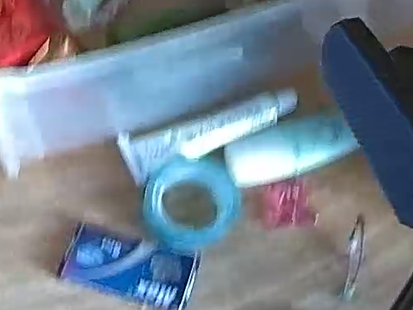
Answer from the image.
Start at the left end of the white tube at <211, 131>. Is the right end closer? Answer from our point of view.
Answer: No.
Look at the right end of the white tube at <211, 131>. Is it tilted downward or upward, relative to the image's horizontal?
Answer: Up.
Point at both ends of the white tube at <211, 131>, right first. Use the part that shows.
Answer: <297, 96> and <123, 160>
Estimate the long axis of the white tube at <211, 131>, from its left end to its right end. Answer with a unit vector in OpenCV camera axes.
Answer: (0.91, -0.34, 0.23)
